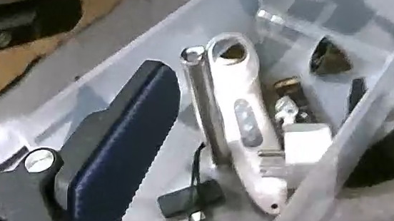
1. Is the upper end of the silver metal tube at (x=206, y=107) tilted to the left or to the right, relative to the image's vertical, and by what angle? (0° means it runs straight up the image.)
left by 15°
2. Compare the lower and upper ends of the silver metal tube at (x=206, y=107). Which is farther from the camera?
lower
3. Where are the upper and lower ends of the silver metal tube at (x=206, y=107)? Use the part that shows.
(x=191, y=46) and (x=223, y=167)
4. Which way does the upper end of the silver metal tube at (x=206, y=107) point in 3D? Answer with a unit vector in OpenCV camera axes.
[-0.17, -0.65, -0.74]
